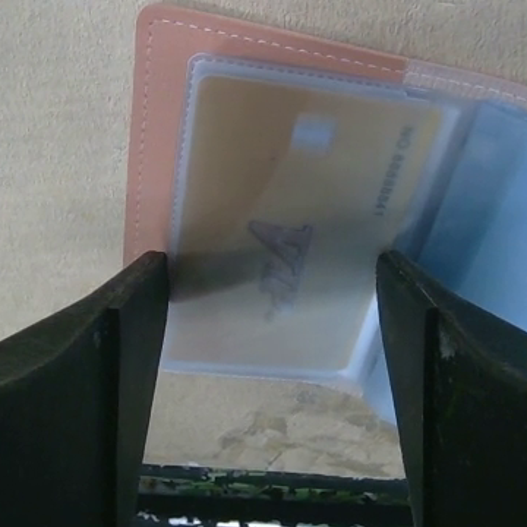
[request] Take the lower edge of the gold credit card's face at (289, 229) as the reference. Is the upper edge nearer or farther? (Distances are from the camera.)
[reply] nearer
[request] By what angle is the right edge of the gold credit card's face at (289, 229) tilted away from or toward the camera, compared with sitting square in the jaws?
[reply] toward the camera by 8°
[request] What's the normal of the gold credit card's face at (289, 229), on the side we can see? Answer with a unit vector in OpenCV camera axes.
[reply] x=-0.15, y=0.59, z=-0.79
